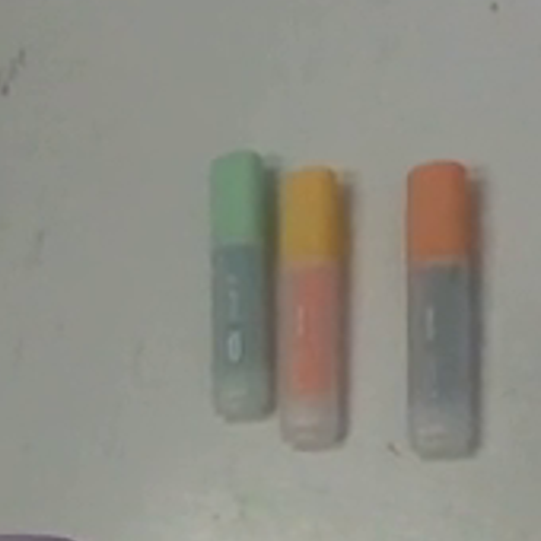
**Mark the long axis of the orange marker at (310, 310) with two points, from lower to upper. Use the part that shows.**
(312, 447) and (308, 169)

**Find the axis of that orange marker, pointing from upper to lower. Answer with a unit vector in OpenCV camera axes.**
[0.01, 0.94, -0.35]

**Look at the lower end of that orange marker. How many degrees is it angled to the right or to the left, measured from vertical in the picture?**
1 degree to the right.

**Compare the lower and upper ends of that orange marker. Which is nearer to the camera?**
The lower end.

